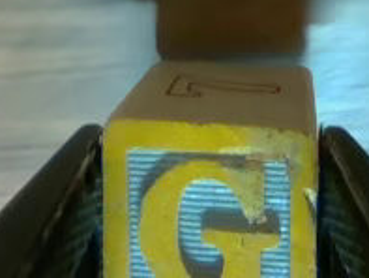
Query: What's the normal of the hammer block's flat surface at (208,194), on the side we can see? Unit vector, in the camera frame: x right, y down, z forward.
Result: x=-0.13, y=0.40, z=-0.91
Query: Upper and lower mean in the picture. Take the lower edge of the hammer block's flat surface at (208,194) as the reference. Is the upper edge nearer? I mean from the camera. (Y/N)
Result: Y
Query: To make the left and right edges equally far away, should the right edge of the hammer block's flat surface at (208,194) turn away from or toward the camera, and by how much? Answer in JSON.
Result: {"turn": "away", "degrees": 6}
